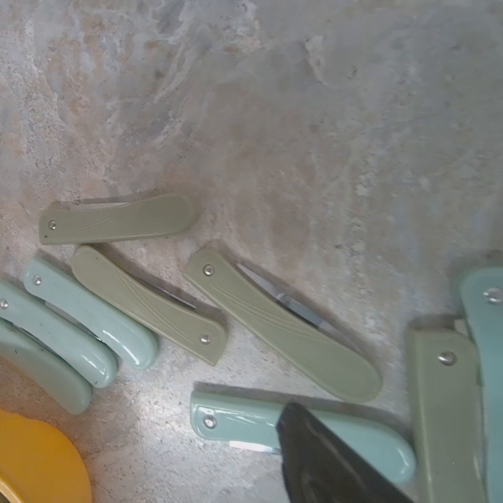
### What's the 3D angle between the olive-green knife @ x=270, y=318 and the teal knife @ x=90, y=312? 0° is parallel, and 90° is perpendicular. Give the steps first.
Ends: right x=373, y=400; left x=192, y=256
Axis, left to right (right, down, forward): x=0.81, y=0.59, z=0.03
Other ends: right x=155, y=359; left x=27, y=265
Other axis, left to right: x=0.88, y=0.48, z=0.05
Result: 8°

